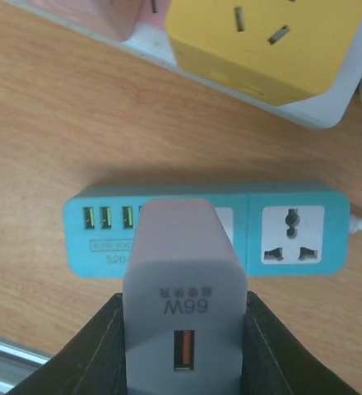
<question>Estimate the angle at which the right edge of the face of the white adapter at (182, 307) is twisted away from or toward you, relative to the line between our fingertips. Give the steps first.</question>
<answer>Normal (right, down, forward): [0.01, 0.22, -0.98]
Line between the fingertips: [1.00, 0.00, -0.02]
Result: 2 degrees away from me.</answer>
